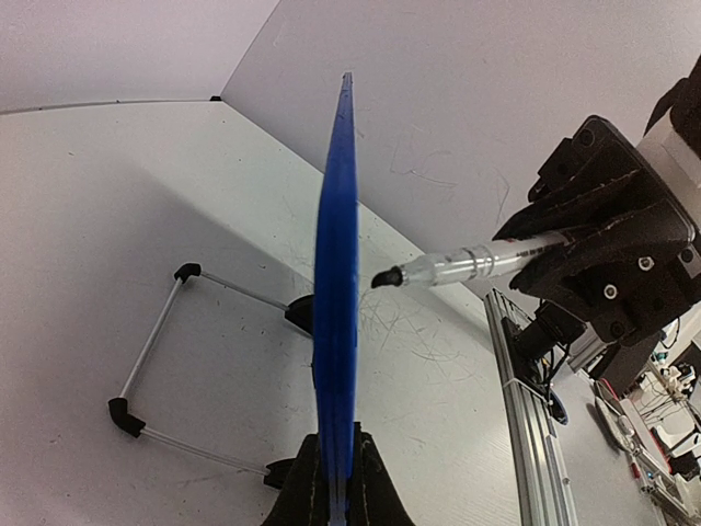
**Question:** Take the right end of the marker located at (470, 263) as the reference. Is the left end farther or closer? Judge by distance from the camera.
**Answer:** closer

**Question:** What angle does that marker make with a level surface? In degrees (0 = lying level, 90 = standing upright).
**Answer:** 26 degrees

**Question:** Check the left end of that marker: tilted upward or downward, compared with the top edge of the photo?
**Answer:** down

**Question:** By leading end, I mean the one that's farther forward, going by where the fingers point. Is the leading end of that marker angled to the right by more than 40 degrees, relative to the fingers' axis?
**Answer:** yes

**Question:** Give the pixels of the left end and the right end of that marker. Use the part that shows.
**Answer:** (371, 284) and (568, 240)

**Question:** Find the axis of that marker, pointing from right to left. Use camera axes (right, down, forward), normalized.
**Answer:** [-0.89, 0.15, -0.42]

